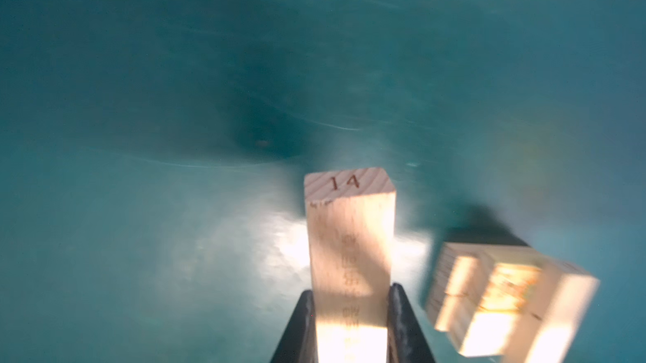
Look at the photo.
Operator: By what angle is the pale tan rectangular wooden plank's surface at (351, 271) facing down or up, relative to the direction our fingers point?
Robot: Up by 7 degrees.
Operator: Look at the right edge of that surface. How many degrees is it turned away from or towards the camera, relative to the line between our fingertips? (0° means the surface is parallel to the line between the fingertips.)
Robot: Away from the camera by 6 degrees.
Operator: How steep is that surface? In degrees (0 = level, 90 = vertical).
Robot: 9 degrees.
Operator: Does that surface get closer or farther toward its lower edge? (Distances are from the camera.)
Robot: Farther.
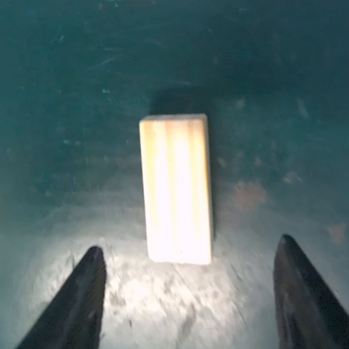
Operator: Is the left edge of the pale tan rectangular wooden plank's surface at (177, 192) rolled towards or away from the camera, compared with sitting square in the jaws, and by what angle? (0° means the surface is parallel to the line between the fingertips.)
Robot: Away from the camera by 12 degrees.
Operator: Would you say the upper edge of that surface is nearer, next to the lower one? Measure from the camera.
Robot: Yes.
